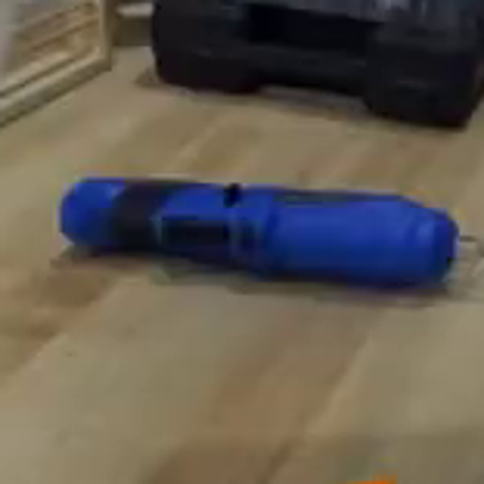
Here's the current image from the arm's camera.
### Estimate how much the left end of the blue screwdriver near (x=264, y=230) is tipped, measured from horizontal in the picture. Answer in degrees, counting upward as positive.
7

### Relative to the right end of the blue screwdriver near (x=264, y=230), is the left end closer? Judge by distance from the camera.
No.

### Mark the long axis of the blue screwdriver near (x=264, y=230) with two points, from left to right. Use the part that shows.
(x=60, y=205) and (x=459, y=254)

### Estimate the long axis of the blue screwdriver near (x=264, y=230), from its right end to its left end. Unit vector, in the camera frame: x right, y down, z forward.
(-0.96, -0.11, 0.27)

